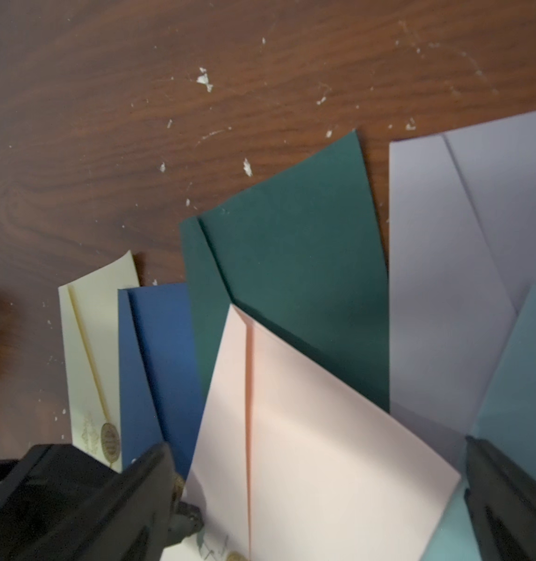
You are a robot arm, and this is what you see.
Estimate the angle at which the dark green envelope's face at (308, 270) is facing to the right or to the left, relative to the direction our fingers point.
Left by 35 degrees.
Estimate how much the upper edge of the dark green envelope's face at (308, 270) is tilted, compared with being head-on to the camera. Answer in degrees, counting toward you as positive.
-6
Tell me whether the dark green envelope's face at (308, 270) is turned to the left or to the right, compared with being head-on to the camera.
Left.
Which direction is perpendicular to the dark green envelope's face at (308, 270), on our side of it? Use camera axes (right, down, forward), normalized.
(-0.62, -0.06, -0.78)
